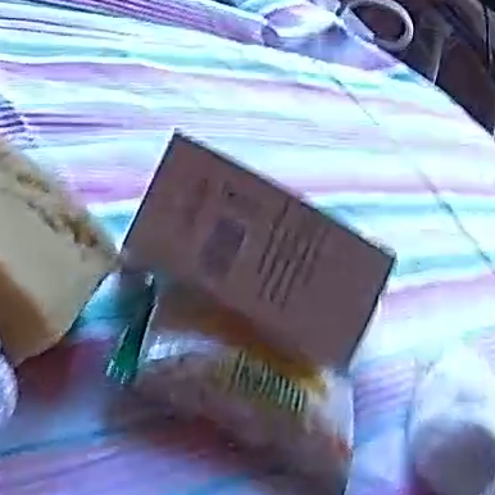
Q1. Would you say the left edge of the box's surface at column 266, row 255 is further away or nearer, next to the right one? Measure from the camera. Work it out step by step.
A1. Normal (right, down, forward): (0.18, -0.12, -0.98)
Result: Nearer

